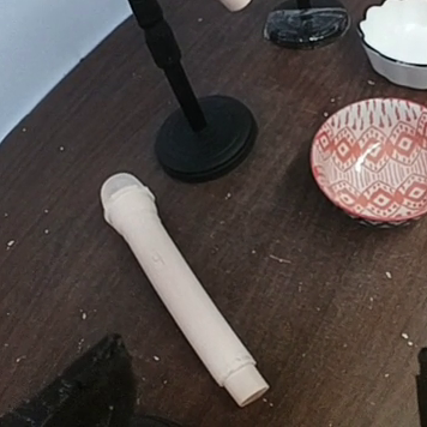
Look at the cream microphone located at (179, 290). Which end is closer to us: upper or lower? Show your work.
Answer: Ends: upper (112, 176); lower (256, 399)
Axis, lower to upper (right, down, forward): x=-0.52, y=-0.67, z=0.53
Result: The lower end
